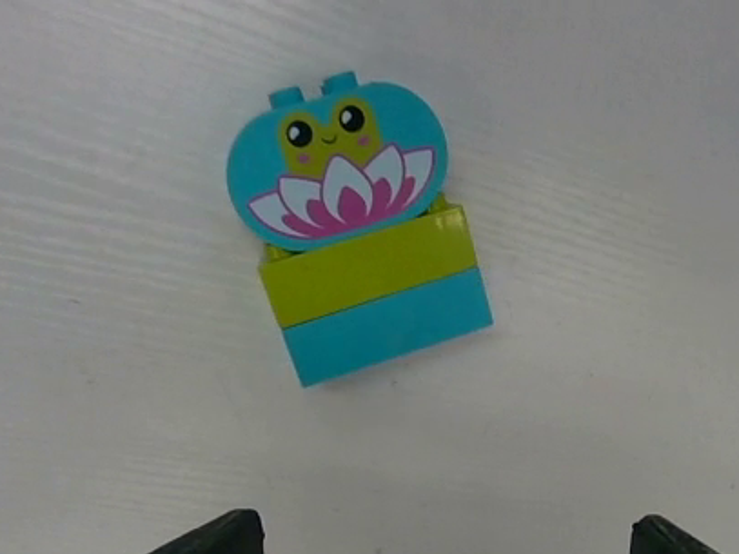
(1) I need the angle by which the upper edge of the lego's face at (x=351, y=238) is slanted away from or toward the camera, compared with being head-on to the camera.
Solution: 5° toward the camera.
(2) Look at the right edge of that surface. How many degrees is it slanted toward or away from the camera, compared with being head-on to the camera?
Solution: 5° away from the camera.
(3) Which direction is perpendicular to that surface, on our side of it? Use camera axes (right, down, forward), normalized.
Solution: (0.12, 0.14, -0.98)
